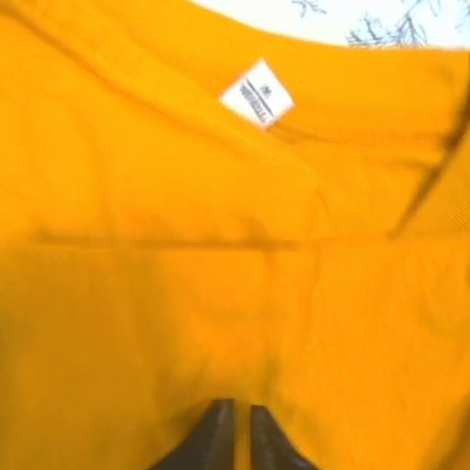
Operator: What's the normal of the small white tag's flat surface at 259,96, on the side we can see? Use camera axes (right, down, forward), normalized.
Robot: (0.10, -0.19, -0.98)
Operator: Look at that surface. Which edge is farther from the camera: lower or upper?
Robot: upper
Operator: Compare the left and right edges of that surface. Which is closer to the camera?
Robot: left
